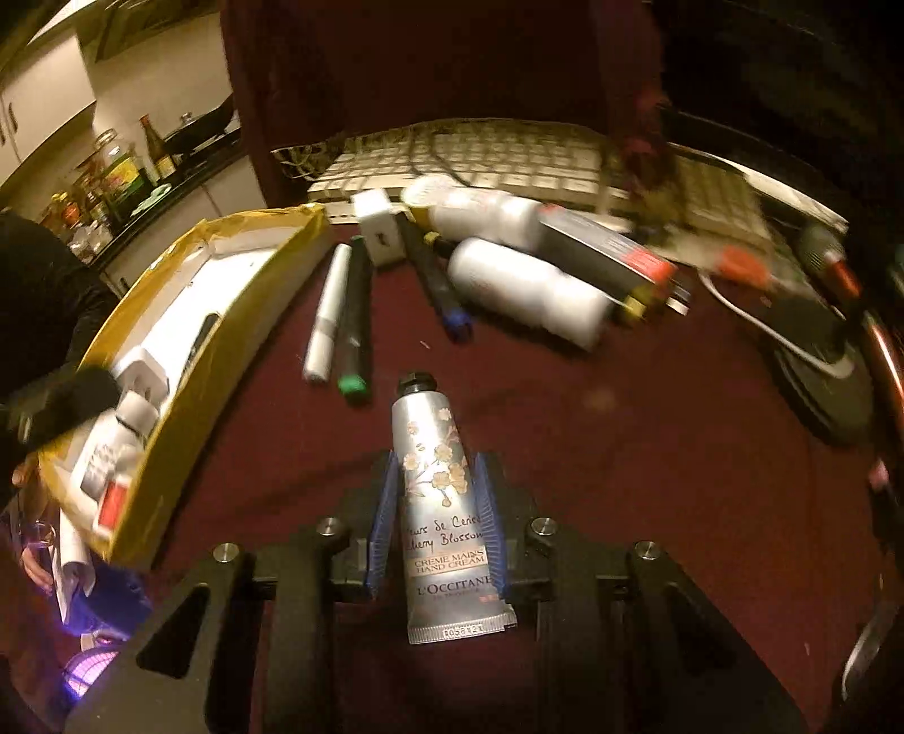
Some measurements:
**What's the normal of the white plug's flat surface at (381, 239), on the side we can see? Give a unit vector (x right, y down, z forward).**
(0.20, 0.70, -0.69)

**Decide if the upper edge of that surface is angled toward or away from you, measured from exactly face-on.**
toward

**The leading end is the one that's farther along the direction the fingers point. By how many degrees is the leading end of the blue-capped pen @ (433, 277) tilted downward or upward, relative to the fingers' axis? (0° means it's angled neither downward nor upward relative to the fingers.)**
up by 36 degrees

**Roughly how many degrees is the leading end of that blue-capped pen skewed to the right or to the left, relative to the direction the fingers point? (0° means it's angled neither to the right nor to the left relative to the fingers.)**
left by 21 degrees

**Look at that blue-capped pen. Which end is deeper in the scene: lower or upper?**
upper

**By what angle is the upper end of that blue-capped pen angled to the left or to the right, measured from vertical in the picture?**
left by 27 degrees

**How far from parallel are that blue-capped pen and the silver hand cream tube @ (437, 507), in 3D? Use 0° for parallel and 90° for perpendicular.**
10 degrees

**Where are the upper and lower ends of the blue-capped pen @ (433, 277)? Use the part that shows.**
(399, 214) and (466, 342)

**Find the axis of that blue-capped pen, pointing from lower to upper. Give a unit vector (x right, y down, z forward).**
(-0.32, -0.74, 0.60)

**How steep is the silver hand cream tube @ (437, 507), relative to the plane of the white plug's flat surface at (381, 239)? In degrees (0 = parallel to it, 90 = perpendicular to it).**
89 degrees

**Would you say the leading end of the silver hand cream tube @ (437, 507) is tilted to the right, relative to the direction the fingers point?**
no

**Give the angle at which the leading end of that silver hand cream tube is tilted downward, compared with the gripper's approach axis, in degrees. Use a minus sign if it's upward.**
-31

